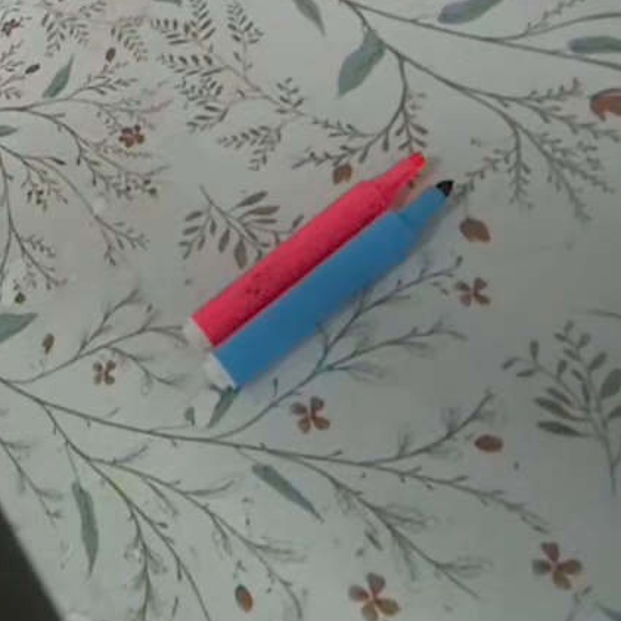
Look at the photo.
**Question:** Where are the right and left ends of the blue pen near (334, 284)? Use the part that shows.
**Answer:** (456, 184) and (218, 379)

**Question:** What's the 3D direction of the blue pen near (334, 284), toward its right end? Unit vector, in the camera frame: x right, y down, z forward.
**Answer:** (0.75, -0.64, 0.16)

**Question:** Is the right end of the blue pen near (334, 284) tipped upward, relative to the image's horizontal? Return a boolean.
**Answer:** true

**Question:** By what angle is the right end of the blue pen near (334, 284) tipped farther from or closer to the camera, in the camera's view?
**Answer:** 11 degrees farther

